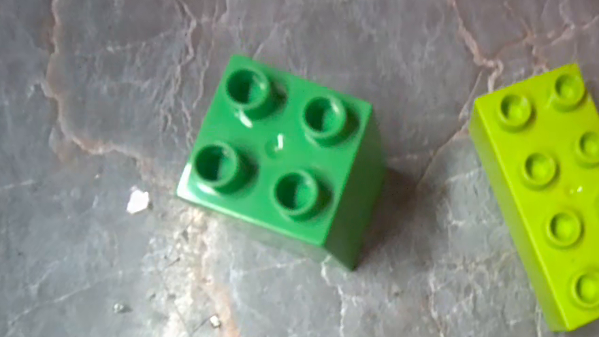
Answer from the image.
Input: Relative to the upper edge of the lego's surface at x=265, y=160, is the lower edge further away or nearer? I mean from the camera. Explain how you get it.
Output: Normal (right, down, forward): [-0.24, -0.32, -0.92]
Result: Nearer
